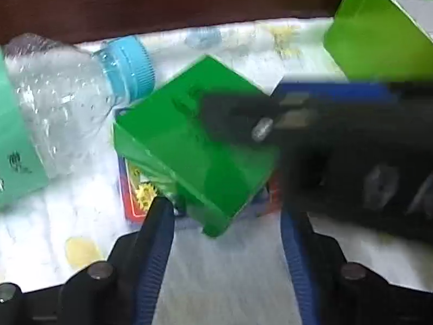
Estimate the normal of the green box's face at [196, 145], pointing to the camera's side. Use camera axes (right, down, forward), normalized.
x=0.24, y=-0.46, z=-0.86

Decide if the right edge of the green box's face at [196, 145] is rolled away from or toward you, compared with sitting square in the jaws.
Away from me

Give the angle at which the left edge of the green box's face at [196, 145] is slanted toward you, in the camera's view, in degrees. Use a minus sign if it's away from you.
13

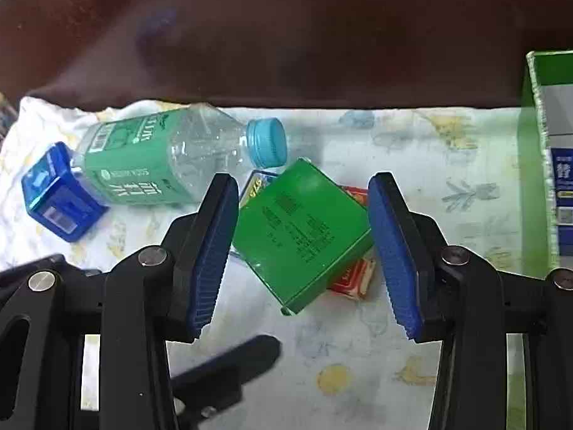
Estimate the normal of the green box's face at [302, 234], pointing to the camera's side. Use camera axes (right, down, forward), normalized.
x=-0.29, y=-0.45, z=-0.85

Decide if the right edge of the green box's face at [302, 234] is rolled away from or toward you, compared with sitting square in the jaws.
Toward me

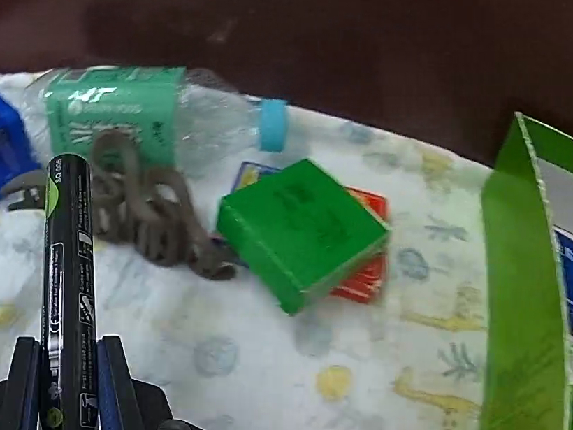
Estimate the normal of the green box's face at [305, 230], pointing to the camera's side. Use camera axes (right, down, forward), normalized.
x=0.18, y=-0.67, z=-0.72

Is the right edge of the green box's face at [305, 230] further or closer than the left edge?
Further

